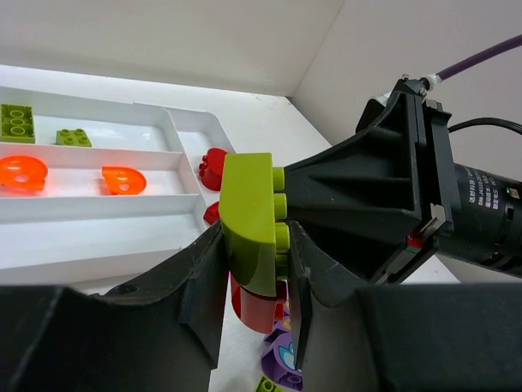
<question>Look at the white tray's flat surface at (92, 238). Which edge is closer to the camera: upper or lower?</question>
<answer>lower</answer>
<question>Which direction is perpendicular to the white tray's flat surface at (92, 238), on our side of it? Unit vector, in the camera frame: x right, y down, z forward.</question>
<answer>(0.40, -0.68, -0.61)</answer>
